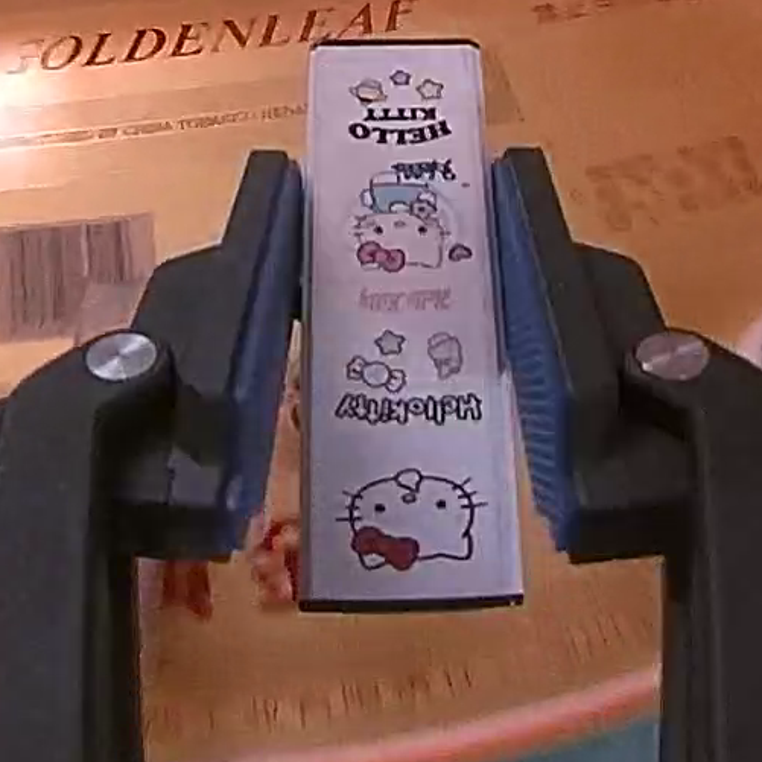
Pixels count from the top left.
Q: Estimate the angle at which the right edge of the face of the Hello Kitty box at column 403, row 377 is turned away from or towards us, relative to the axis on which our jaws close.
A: 0 deg
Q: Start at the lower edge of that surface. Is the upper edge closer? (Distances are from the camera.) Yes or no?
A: no
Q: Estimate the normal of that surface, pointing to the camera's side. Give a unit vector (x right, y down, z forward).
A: [-0.01, -0.24, -0.97]
